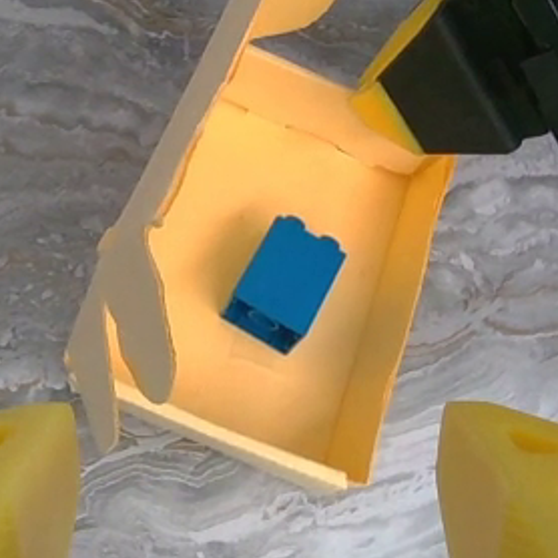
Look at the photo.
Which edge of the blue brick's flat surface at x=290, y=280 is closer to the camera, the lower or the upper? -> The lower edge.
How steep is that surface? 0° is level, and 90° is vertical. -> 4°.
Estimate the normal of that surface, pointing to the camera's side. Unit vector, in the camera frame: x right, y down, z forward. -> [0.17, -0.28, -0.95]
